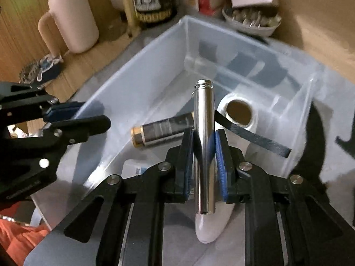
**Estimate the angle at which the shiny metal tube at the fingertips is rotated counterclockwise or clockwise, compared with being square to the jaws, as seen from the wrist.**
0 deg

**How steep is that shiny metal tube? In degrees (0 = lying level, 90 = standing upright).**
10 deg

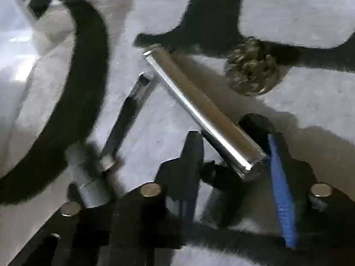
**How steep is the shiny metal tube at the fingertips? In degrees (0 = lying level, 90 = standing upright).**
11 deg

